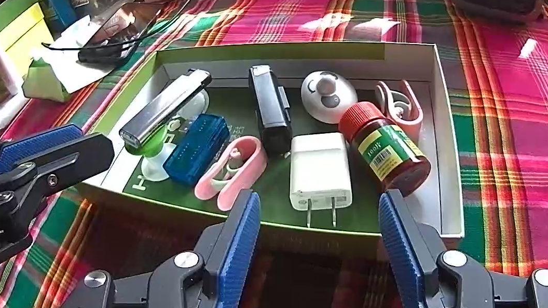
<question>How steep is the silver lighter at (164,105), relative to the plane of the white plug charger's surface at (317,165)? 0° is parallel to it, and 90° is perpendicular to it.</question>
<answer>7 degrees</answer>
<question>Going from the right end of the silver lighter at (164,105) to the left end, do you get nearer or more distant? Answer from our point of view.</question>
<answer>nearer</answer>
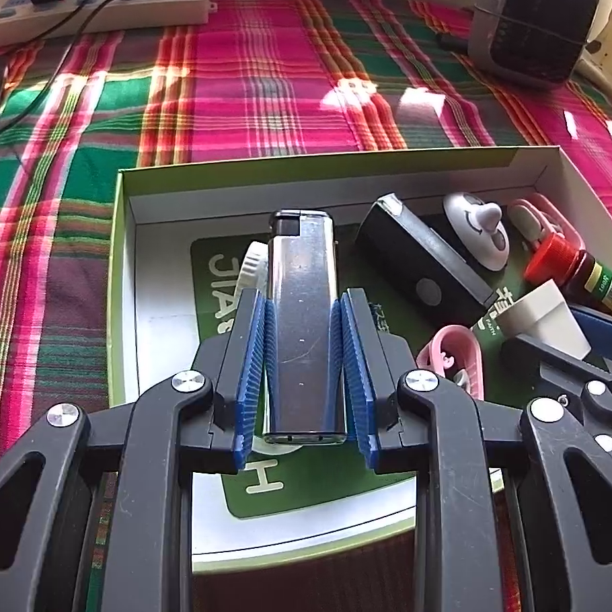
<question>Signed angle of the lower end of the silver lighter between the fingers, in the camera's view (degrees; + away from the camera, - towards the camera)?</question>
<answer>-29</answer>
